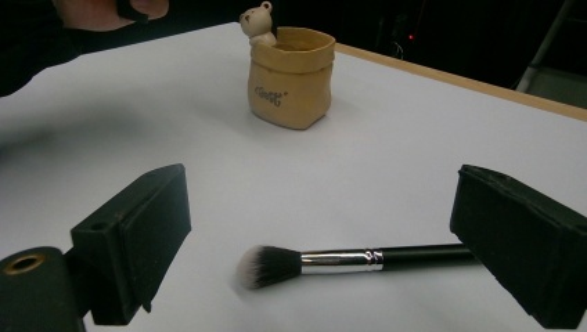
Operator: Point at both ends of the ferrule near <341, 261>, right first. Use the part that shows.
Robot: <383, 259> and <301, 264>
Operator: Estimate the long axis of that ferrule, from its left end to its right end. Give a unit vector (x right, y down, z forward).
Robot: x=1.00, y=-0.04, z=0.07
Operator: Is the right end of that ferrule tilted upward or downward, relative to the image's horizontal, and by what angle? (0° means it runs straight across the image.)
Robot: upward by 3°
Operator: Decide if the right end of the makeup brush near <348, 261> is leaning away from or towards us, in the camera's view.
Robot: away from us
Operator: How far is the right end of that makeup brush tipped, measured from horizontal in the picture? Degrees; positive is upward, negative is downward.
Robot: 4
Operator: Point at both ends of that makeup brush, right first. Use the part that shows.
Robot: <472, 252> and <237, 268>
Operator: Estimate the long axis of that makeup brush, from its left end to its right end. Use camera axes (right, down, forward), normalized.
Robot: x=0.99, y=-0.04, z=0.09
